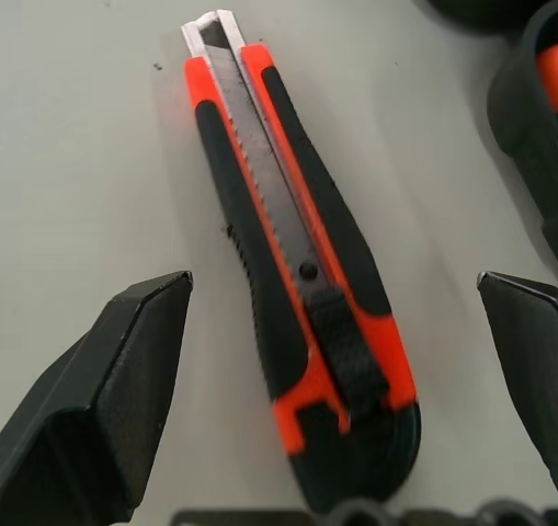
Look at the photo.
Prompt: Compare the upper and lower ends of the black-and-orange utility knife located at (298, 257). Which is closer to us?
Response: The lower end.

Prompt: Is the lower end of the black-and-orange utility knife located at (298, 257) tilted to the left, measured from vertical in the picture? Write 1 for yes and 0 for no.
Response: 0

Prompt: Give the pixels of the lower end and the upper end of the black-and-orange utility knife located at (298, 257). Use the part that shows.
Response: (381, 499) and (214, 11)

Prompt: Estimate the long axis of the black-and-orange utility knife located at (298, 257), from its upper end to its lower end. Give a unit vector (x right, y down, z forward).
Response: (0.30, 0.91, -0.30)

